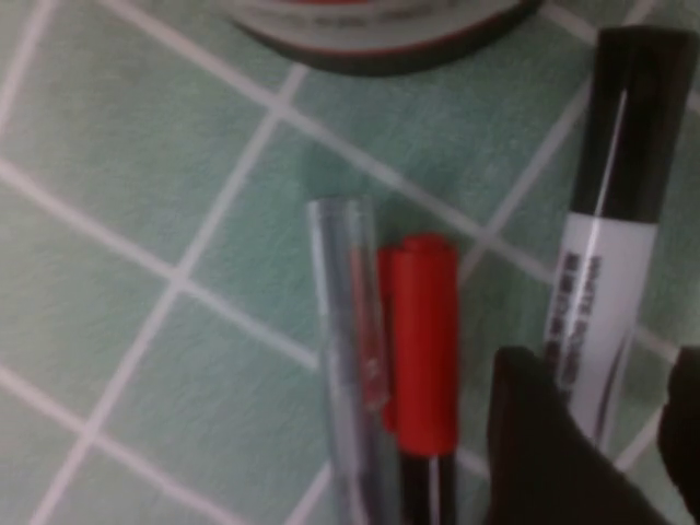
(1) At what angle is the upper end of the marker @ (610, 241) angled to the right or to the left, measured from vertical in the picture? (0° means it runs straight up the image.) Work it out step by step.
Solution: Ends: upper (654, 27); lower (569, 441)
Result: right by 12°
